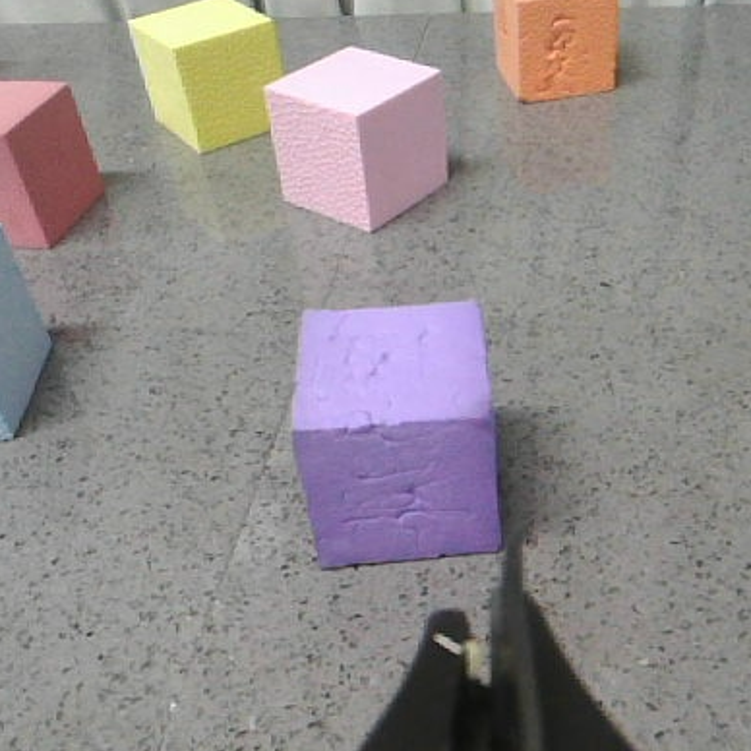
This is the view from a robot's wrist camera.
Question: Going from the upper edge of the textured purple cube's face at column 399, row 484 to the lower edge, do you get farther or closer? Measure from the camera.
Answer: Farther

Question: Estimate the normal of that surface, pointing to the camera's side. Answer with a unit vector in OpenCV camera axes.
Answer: [0.00, 0.59, -0.80]

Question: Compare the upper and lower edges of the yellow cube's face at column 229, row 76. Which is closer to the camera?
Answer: The upper edge

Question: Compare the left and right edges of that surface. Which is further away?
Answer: The right edge

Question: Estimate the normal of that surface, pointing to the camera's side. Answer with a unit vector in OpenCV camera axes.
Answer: [0.51, 0.48, -0.72]

